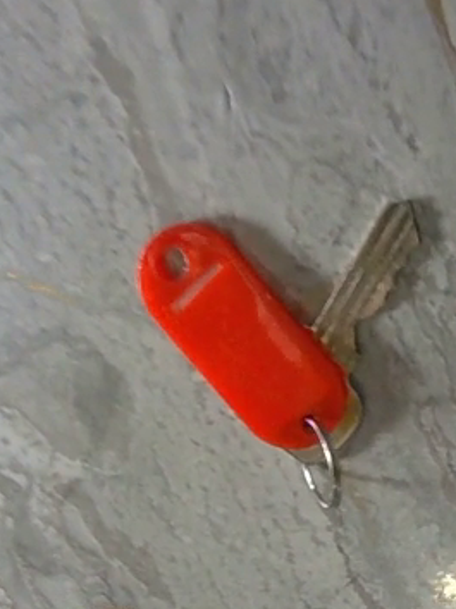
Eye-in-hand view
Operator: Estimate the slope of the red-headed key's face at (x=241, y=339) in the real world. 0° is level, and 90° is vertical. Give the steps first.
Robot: Normal (right, down, forward): [-0.39, 0.15, -0.91]
Up: [-0.42, 0.25, -0.87]
Result: 6 degrees.
